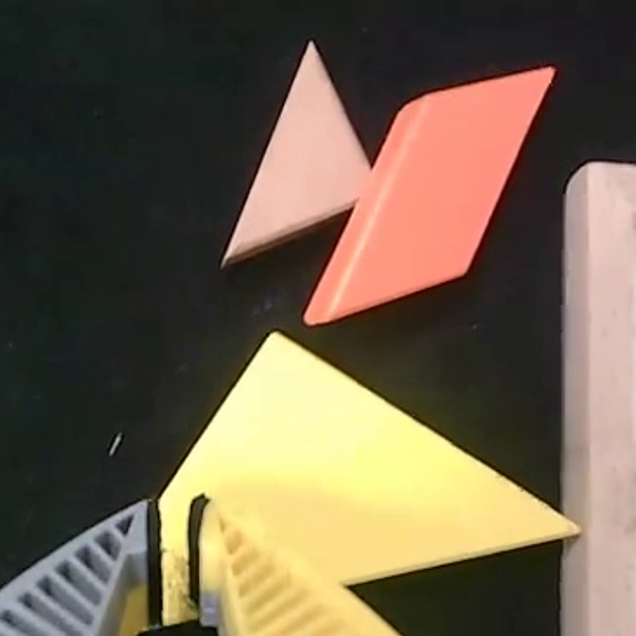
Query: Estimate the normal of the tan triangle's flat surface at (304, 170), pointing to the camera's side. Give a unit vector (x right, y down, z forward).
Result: [0.14, -0.25, -0.96]
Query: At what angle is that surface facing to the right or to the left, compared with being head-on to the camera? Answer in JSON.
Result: {"direction": "right", "degrees": 8}
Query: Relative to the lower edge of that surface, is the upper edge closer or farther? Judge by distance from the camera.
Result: farther
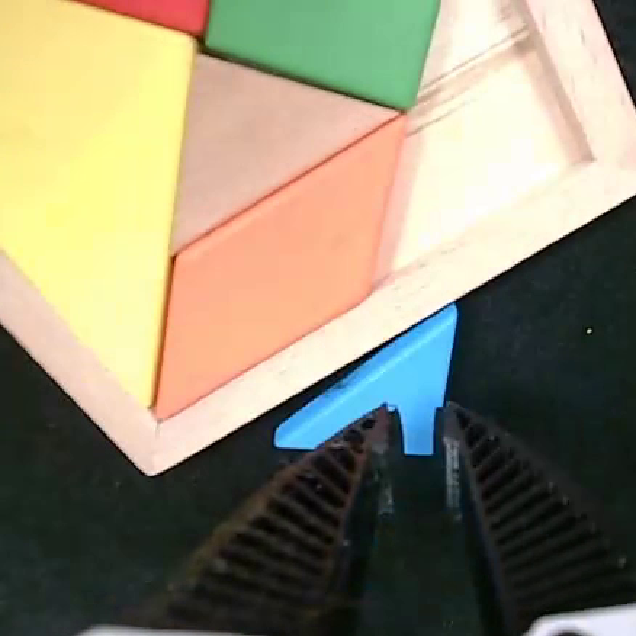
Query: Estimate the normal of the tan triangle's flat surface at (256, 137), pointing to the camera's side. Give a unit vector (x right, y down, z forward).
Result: [-0.05, 0.35, -0.94]
